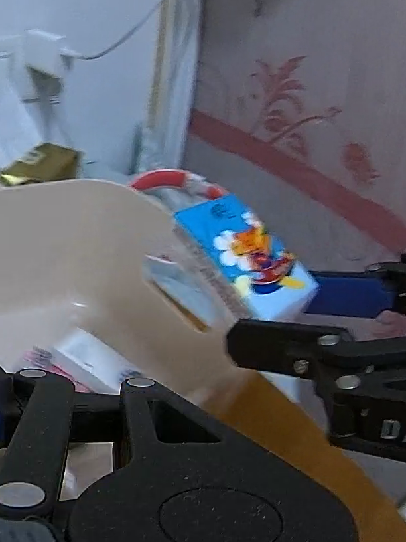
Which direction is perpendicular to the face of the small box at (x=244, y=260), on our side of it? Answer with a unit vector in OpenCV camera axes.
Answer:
(0.34, -0.62, -0.71)
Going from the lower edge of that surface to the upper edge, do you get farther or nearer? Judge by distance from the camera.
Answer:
farther
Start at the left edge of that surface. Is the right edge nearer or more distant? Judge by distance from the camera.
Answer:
more distant
